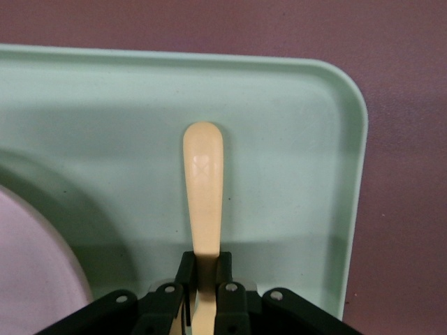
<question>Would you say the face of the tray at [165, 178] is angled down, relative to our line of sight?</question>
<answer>Yes</answer>
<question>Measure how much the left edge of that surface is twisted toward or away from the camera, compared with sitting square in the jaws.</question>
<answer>Toward by 1°</answer>
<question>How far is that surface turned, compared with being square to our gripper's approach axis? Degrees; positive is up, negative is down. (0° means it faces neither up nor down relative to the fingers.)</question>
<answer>-3</answer>
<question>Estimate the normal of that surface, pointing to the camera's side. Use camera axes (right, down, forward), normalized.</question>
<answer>[0.01, 0.16, -0.99]</answer>
